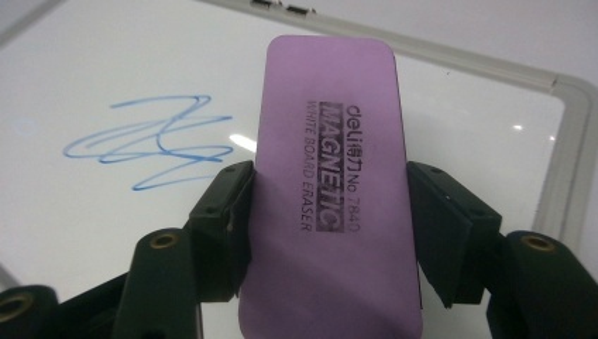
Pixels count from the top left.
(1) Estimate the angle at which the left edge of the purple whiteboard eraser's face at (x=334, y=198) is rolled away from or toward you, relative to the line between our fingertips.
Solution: 2 deg away from me
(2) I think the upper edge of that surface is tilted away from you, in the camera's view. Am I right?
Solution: yes
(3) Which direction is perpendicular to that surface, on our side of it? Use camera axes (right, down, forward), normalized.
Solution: [-0.03, -0.36, -0.93]
